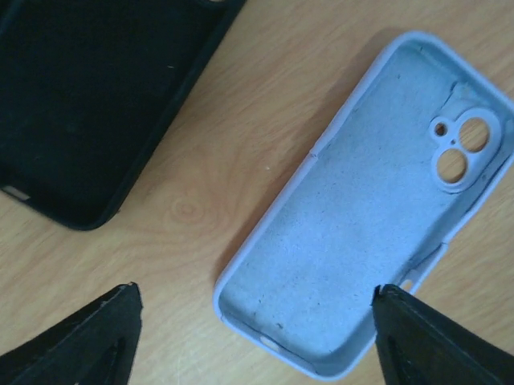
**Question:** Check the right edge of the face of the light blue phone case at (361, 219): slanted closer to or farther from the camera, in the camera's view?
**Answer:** farther

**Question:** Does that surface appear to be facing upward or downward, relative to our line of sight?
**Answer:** down

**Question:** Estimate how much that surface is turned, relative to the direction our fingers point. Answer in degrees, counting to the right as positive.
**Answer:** 5

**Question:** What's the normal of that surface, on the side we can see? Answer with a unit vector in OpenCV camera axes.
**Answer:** x=0.08, y=0.13, z=-0.99

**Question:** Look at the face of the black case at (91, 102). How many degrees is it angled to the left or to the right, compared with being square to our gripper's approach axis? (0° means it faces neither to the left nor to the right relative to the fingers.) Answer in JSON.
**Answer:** {"direction": "right", "degrees": 7}

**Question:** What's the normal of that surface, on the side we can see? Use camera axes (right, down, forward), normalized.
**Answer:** x=0.11, y=0.11, z=-0.99

